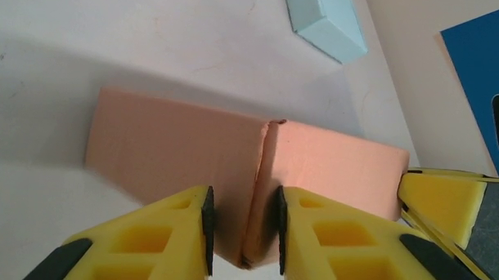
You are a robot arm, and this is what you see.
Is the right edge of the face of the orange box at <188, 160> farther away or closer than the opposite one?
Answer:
Closer
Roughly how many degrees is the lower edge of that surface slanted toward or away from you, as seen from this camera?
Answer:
Toward me by 5 degrees
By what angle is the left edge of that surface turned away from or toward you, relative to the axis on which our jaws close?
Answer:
Away from me by 40 degrees
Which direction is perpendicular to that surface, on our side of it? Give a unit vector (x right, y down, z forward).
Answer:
(-0.64, -0.09, -0.77)
